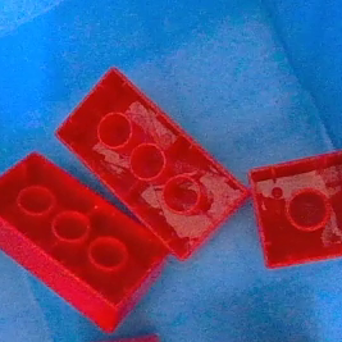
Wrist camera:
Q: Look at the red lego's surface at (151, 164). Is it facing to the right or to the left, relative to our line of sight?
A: To the left.
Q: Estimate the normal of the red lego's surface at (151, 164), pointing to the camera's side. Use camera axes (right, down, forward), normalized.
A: [-0.15, -0.11, -0.98]
